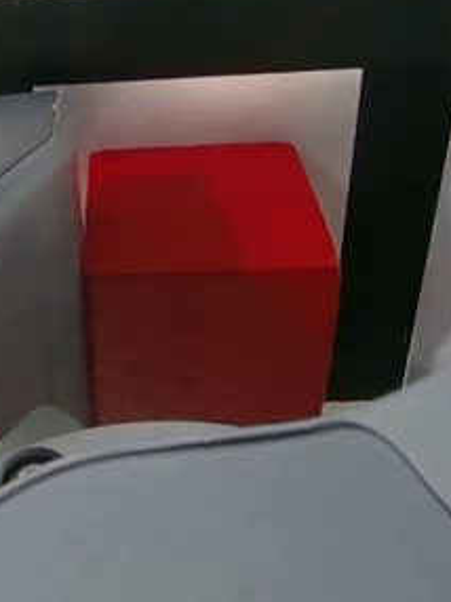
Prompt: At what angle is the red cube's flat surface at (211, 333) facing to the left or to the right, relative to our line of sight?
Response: right by 8 degrees

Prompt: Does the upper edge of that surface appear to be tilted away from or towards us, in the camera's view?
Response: towards

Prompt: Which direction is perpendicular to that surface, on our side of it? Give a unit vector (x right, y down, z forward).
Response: [0.13, 0.58, -0.81]

